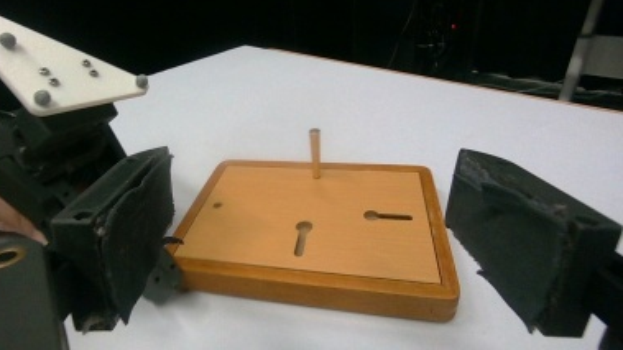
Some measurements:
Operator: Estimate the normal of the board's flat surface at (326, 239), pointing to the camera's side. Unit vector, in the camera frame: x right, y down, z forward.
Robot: (-0.05, -0.82, -0.57)
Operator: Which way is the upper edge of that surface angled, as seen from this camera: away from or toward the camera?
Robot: Away from the camera.
